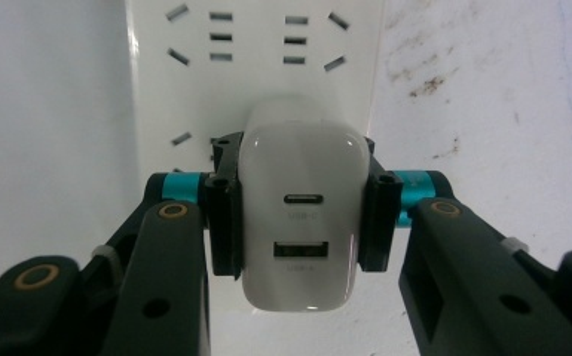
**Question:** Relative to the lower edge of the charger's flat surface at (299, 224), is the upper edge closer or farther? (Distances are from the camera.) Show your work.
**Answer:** Normal (right, down, forward): (0.04, 0.31, -0.95)
Result: closer

